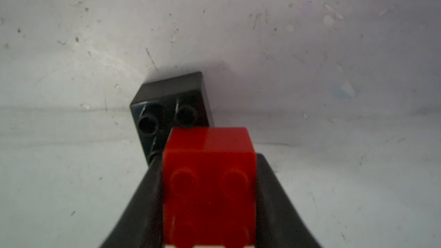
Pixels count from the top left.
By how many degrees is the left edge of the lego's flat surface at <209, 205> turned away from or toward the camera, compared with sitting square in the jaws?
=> Away from the camera by 1°.
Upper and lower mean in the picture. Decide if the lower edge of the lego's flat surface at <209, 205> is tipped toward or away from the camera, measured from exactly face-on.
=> Away from the camera.
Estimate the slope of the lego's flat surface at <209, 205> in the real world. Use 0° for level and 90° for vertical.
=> 18°.
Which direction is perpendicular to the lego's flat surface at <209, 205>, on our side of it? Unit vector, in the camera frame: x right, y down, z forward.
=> x=0.04, y=0.26, z=-0.96
